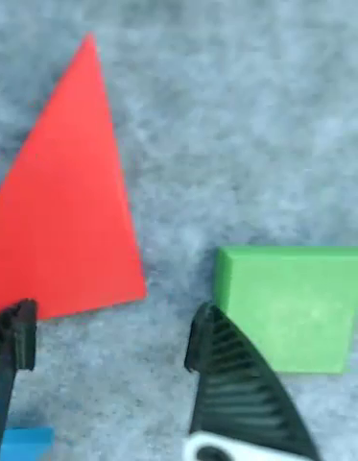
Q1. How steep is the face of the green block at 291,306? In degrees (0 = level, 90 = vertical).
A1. 2°

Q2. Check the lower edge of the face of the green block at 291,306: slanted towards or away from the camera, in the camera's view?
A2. away from the camera

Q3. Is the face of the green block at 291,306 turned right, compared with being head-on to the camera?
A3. yes

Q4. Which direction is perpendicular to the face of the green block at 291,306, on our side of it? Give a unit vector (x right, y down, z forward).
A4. [0.19, 0.27, -0.94]

